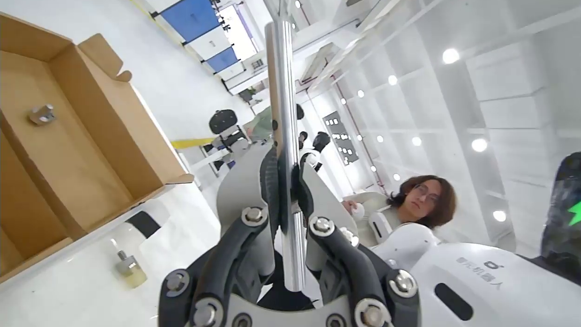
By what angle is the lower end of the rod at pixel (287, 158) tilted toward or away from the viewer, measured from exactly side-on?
8 degrees away from the viewer
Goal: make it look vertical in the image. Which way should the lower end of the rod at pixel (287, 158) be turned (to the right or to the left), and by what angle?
Turn it 4 degrees to the left
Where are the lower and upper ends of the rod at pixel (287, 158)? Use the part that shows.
(295, 291) and (278, 19)
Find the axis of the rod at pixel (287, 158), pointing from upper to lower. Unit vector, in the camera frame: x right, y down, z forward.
(0.06, 0.99, 0.12)
